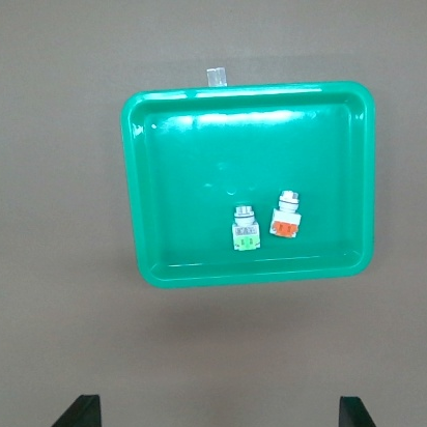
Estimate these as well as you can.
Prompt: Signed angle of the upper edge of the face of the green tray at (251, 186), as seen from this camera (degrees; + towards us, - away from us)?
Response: 4

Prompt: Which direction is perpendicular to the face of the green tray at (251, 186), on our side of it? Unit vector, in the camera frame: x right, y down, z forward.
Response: [-0.03, 0.13, -0.99]

